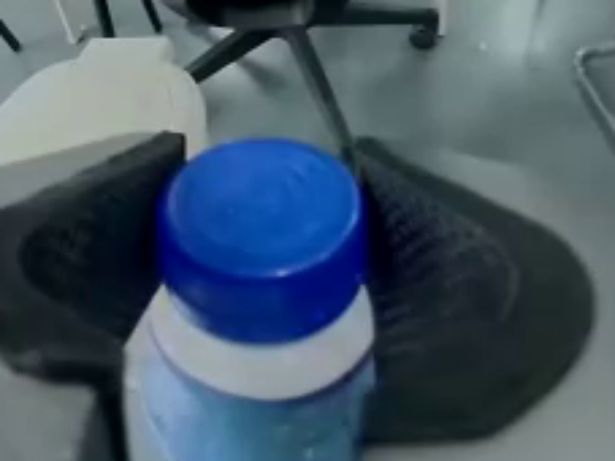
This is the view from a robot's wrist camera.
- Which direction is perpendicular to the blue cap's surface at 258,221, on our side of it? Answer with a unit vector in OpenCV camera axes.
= x=0.04, y=-0.35, z=-0.94
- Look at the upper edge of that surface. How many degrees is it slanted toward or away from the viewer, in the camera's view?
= away from the viewer by 22 deg
